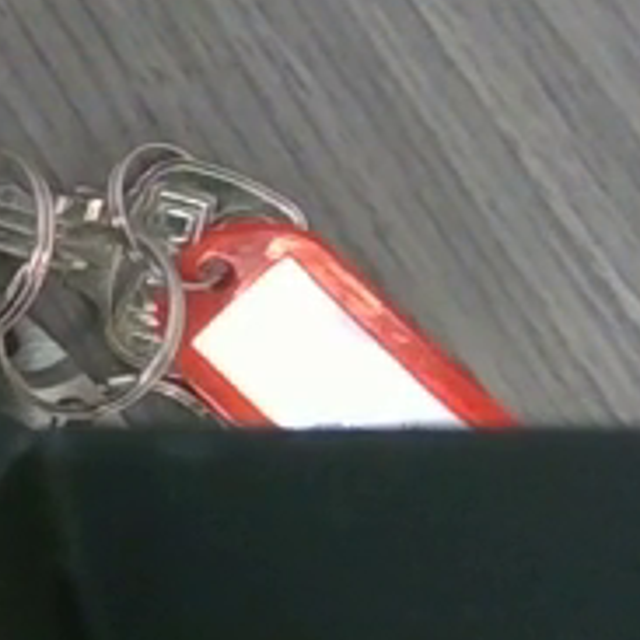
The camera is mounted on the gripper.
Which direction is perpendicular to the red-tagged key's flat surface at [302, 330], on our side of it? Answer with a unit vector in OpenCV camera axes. x=0.21, y=0.05, z=-0.98
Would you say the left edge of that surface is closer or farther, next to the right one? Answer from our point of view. closer
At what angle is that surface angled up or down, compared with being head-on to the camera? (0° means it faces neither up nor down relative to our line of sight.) 3° down
